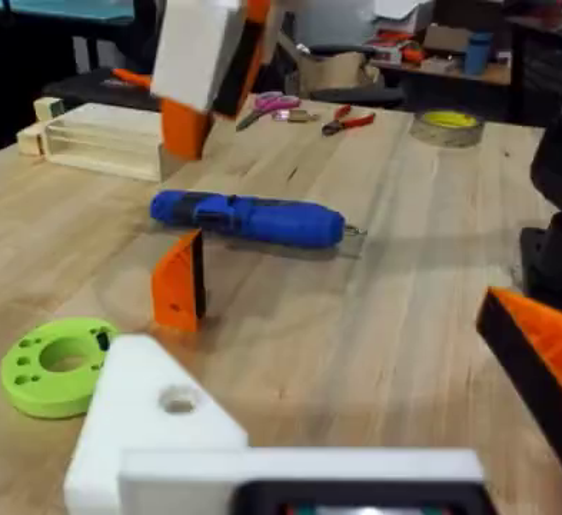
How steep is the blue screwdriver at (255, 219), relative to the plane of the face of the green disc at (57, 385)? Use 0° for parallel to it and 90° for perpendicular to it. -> 2°
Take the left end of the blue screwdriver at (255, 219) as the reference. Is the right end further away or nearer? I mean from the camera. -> nearer
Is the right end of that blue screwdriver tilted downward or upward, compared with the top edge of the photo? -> downward
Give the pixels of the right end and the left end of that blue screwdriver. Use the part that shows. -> (360, 234) and (151, 204)
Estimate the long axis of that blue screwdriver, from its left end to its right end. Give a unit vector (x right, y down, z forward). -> (0.97, 0.16, -0.21)
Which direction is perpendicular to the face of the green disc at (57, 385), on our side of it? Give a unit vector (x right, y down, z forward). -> (0.05, -0.84, -0.54)
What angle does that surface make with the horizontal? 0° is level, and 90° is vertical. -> 0°
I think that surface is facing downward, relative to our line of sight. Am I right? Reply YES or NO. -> NO
